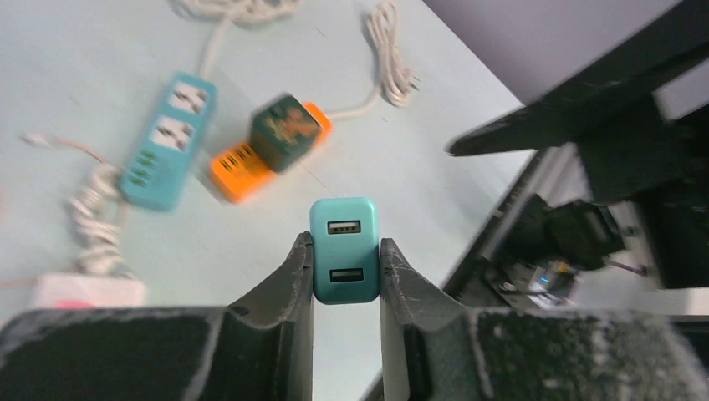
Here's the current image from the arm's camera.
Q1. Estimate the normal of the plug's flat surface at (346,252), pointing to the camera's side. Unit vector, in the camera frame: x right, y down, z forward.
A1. (0.02, -0.12, -0.99)

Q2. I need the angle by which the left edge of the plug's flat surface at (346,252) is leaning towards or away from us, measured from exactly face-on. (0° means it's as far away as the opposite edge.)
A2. 0°

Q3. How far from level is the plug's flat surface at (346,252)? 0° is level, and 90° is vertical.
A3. 25°

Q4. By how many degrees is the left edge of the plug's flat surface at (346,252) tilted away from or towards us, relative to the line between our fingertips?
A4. 2° towards us

